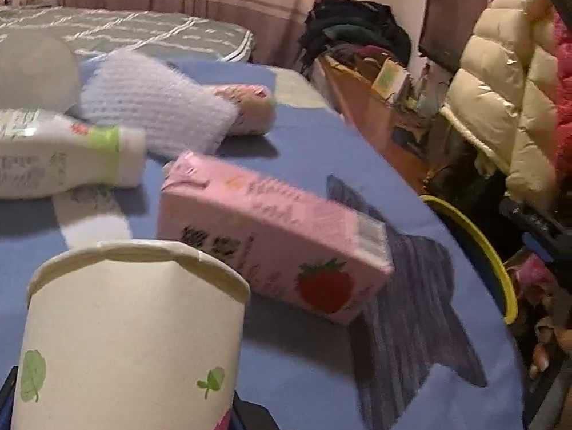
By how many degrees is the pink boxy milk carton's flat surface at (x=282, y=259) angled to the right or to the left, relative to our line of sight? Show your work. Normal (right, down, forward): [-0.04, 0.55, -0.84]
Result: left by 5°
